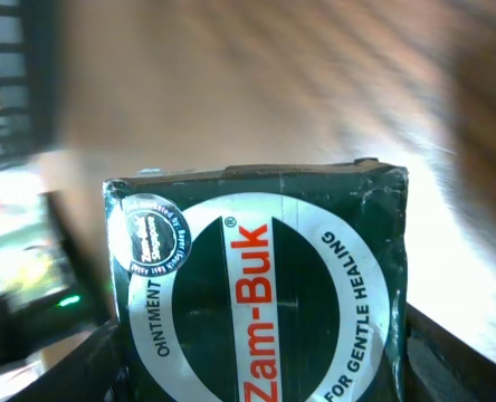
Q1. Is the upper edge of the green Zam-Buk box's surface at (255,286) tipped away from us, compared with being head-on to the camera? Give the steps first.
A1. Normal (right, down, forward): [-0.07, 0.11, -0.99]
Result: nope

